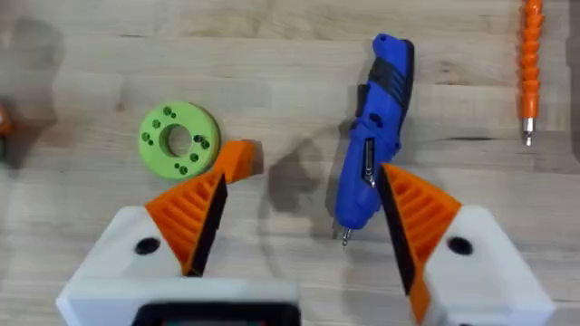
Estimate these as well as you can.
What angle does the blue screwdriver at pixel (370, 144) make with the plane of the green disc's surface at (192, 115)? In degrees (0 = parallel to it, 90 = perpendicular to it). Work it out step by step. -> Ends: lower (341, 244); upper (402, 37)
Axis, upper to lower (right, down, forward): (-0.28, 0.96, 0.00)
Other normal: (-0.09, 0.04, -0.99)
Result: 3 deg
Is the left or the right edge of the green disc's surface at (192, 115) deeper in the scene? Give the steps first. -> Normal (right, down, forward): (-0.09, 0.04, -0.99)
Result: left
